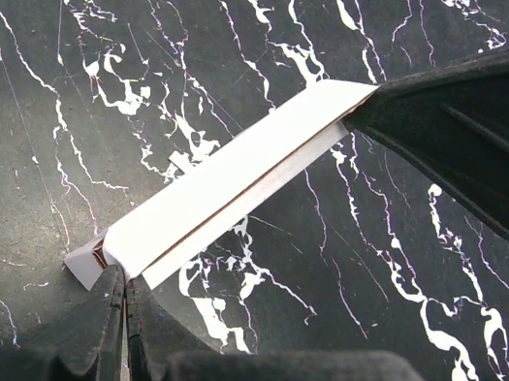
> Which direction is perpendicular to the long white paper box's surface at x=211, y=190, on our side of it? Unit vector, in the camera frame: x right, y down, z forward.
(0.02, -0.64, -0.77)
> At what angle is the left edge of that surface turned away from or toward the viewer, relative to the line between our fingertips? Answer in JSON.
{"direction": "away", "degrees": 12}
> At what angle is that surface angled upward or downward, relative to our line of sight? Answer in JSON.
{"direction": "up", "degrees": 40}
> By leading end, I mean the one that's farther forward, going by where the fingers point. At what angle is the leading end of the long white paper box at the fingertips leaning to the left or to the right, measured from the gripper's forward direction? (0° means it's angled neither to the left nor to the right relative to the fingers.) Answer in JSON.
{"direction": "right", "degrees": 54}
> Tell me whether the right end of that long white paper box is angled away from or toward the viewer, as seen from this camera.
Away
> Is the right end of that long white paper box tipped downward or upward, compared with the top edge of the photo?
Up
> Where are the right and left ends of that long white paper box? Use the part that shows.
x=369, y=77 and x=85, y=291
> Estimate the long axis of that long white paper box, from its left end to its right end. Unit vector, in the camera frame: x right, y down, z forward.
(0.69, -0.54, 0.48)
